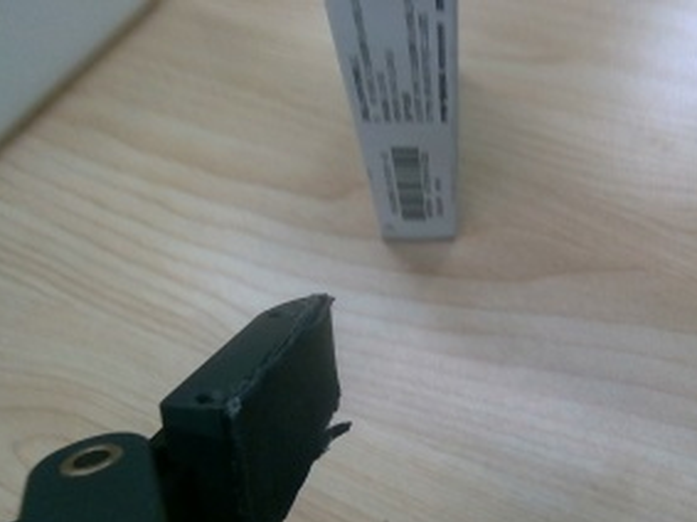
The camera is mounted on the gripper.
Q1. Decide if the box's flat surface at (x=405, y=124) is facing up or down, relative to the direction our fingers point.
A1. down

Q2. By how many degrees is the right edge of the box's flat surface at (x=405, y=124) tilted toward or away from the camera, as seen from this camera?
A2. toward by 6°

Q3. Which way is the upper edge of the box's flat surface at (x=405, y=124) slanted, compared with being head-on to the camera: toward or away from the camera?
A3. toward

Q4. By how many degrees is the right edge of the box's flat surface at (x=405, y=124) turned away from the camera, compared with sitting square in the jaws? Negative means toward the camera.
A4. 1

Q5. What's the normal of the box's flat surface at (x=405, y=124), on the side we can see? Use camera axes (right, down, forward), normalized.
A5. [-0.11, 0.85, -0.51]

